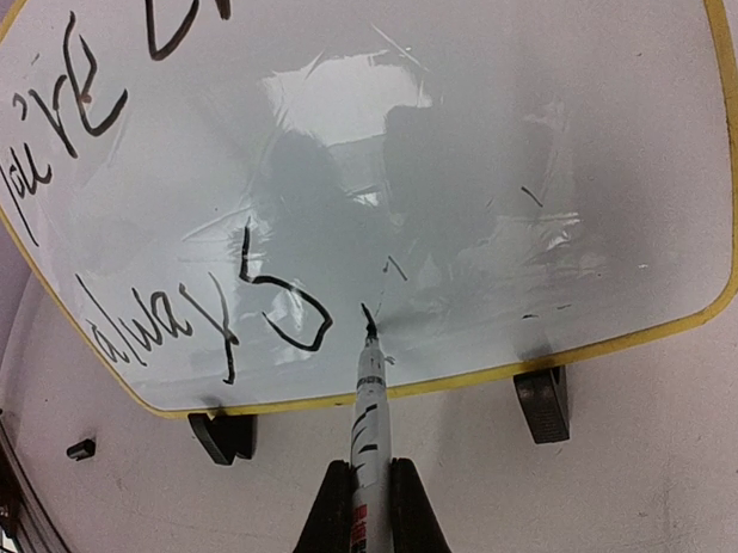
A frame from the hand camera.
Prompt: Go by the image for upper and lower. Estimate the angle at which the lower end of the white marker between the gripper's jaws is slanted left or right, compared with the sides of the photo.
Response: 0°

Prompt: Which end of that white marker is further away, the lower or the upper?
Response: Upper

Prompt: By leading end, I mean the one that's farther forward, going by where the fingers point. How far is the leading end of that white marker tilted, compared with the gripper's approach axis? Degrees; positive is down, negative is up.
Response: 0

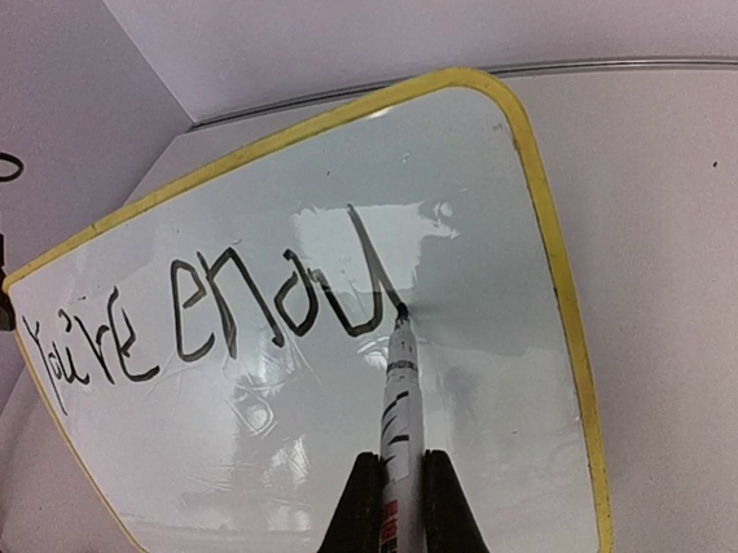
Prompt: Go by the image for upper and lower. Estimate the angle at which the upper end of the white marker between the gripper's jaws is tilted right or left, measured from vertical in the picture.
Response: Right by 1°

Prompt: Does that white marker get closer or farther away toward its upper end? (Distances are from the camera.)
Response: Farther away

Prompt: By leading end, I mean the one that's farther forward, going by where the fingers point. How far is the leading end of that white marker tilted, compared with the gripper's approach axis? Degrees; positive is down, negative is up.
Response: 7

